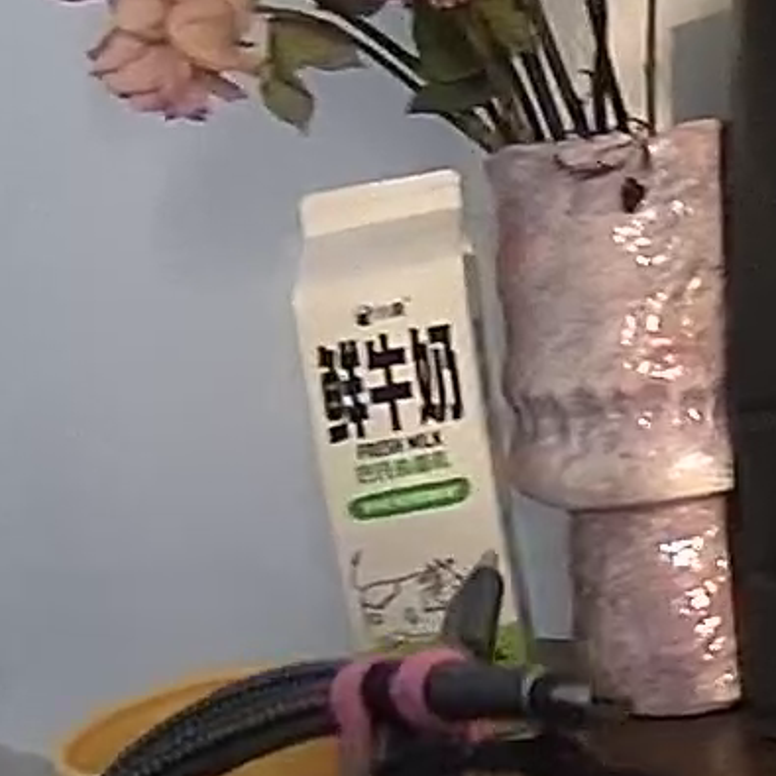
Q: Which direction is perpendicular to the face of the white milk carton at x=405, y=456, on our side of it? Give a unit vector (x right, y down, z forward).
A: x=-0.14, y=0.10, z=-0.99
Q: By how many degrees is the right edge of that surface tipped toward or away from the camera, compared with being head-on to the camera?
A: 7 deg toward
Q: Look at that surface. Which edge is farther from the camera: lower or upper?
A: Lower
